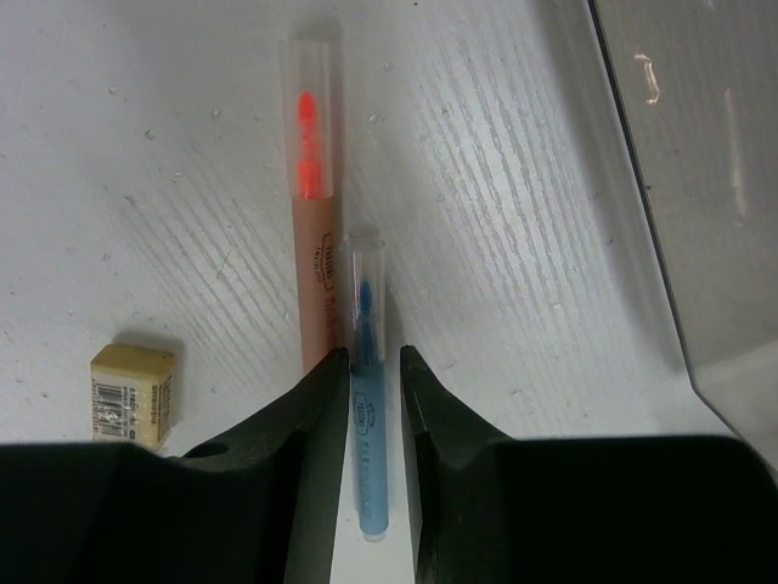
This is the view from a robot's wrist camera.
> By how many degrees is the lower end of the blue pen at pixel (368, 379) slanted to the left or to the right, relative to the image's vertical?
to the right by 2°
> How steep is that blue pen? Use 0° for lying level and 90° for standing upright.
4°
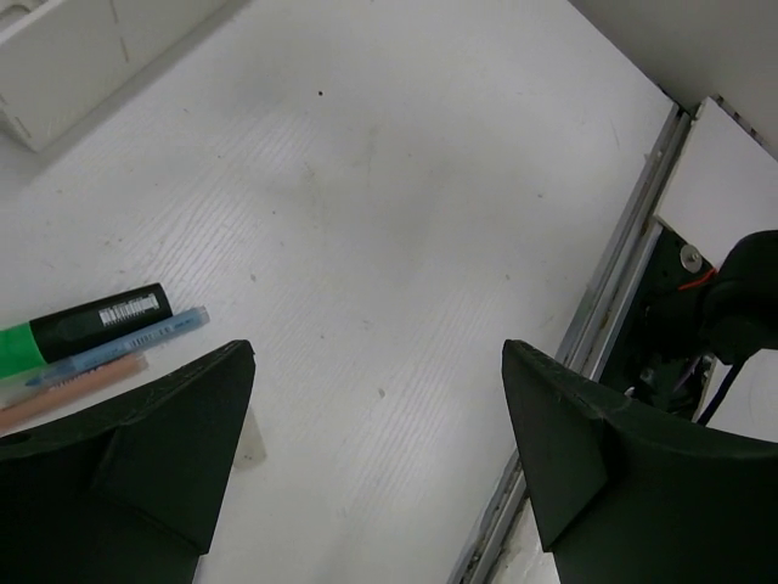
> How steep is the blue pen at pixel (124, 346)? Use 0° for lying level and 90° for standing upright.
1°
